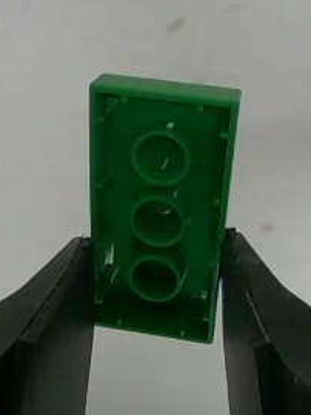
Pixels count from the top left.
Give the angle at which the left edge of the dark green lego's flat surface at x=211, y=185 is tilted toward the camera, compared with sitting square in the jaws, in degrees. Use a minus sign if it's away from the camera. -10
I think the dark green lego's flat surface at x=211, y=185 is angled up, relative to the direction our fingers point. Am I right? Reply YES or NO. YES
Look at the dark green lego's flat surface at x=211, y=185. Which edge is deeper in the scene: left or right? Left.
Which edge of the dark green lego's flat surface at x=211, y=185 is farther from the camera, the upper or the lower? Lower.
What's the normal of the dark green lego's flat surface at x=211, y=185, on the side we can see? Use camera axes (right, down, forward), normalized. (-0.22, 0.44, -0.87)
